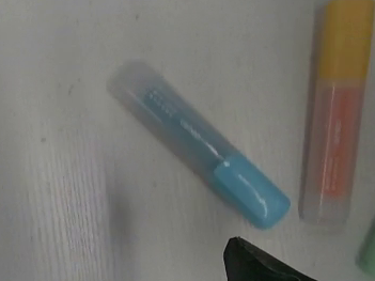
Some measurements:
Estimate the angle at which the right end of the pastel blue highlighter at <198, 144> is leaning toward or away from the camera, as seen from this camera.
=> 5° toward the camera
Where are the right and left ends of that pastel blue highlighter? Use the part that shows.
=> <279, 220> and <118, 70>
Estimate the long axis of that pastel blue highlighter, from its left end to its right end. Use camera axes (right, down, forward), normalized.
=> (0.73, 0.68, -0.11)
